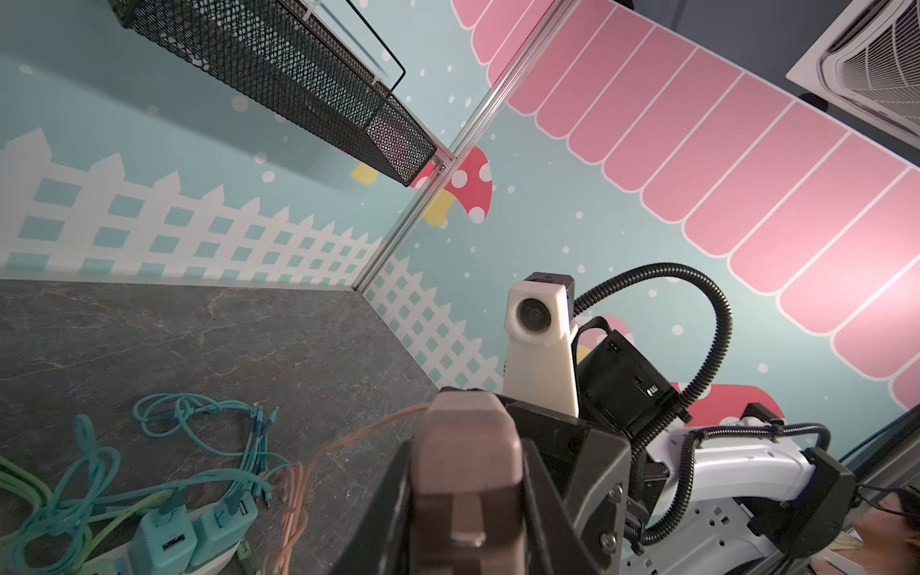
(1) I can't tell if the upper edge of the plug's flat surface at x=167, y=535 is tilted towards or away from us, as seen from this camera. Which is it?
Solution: Away from us
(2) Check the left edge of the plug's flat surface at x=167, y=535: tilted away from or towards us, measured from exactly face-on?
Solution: Towards us
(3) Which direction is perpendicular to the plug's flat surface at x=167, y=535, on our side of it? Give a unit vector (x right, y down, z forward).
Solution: [0.58, -0.73, -0.35]
